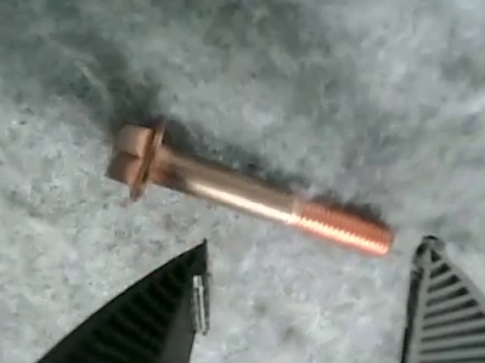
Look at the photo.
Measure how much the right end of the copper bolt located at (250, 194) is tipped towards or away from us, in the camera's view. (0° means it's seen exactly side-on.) 18° away
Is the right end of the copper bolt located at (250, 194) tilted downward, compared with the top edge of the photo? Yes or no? yes
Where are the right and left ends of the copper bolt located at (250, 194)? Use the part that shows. (392, 244) and (112, 146)
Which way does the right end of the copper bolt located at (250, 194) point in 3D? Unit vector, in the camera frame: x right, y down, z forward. (0.91, 0.32, 0.27)
